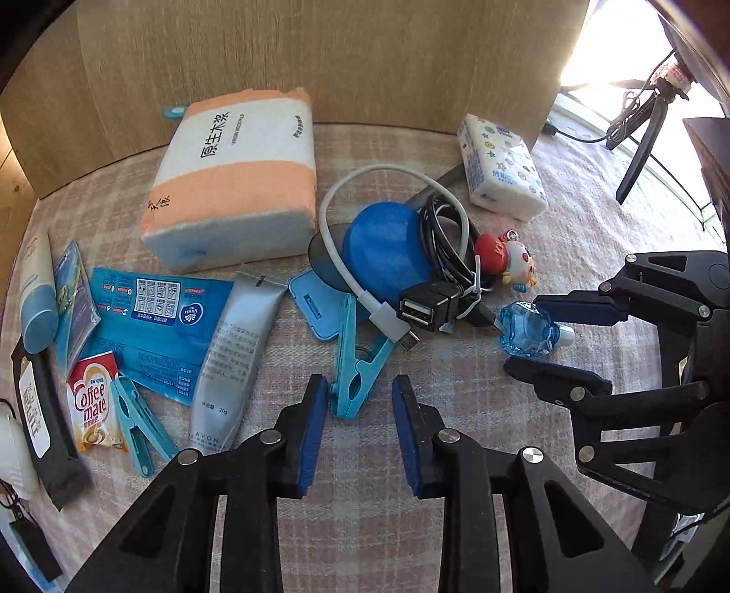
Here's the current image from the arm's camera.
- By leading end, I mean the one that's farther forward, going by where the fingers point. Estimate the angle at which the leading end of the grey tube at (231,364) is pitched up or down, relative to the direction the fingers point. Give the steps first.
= Ends: upper (265,276); lower (206,455)
Axis, lower to upper (right, down, forward): x=0.29, y=-0.90, z=0.31
Fingers: x=-0.02, y=-0.22, z=0.97
Result: 58 degrees up
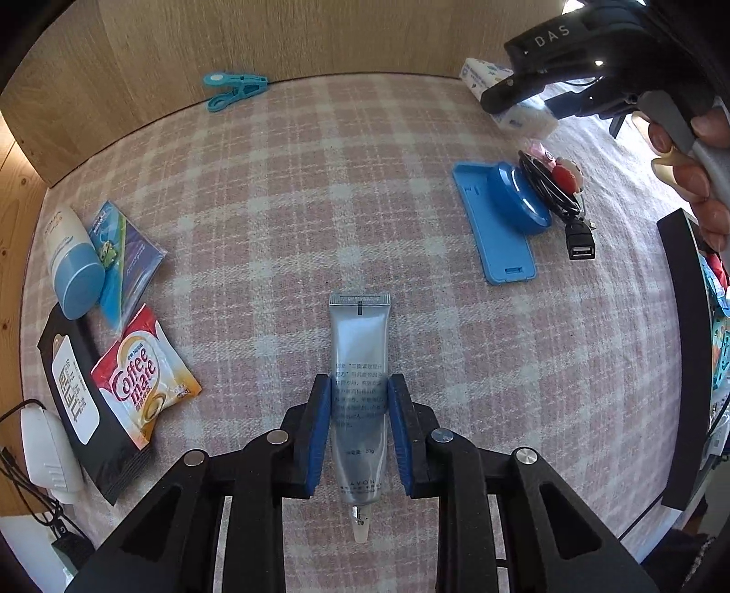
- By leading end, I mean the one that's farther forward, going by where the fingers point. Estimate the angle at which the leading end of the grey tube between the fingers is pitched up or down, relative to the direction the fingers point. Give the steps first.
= Ends: upper (359,293); lower (358,542)
Axis, lower to upper (right, down, forward): x=0.00, y=-0.97, z=0.23
Fingers: x=-0.02, y=-0.22, z=0.97
Result: 64 degrees up
